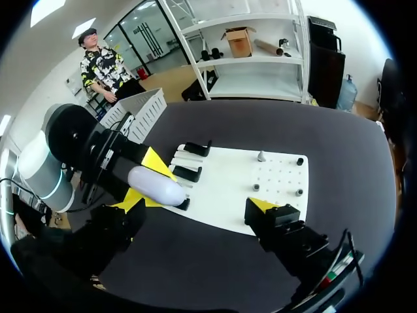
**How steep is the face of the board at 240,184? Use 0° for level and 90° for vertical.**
0°

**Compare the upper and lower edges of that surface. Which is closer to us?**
Lower

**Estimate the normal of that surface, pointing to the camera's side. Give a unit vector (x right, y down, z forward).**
(-0.29, -0.53, -0.80)

